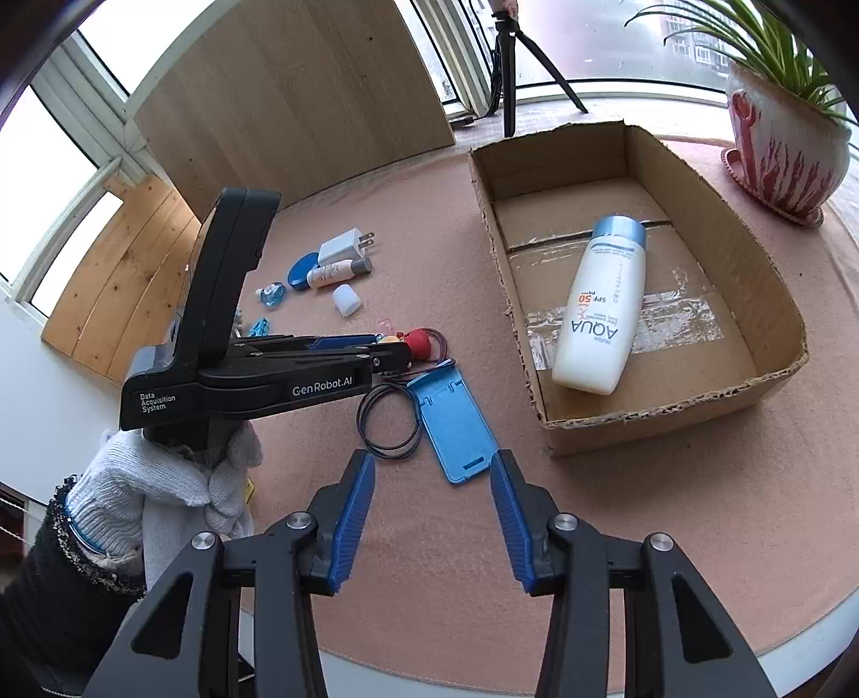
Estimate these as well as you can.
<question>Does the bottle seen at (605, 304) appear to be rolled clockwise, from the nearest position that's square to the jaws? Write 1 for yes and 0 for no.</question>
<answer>1</answer>
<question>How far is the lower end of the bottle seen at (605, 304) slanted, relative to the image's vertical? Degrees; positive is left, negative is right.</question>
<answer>15</answer>
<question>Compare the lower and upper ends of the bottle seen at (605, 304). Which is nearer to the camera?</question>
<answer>Lower</answer>
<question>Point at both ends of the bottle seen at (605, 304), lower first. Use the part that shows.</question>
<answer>(578, 391) and (625, 215)</answer>
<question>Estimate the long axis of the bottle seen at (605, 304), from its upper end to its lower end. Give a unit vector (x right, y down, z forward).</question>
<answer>(-0.46, 0.83, -0.31)</answer>
